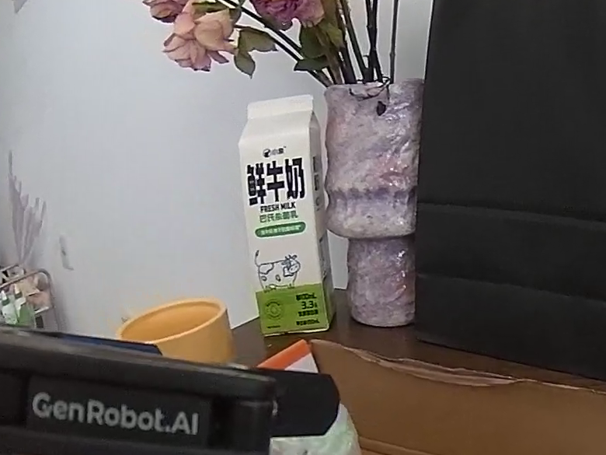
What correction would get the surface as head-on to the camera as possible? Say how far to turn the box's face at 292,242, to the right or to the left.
turn it 11 degrees right
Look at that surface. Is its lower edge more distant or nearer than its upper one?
more distant
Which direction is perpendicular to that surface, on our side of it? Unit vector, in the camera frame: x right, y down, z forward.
(-0.17, 0.17, -0.97)
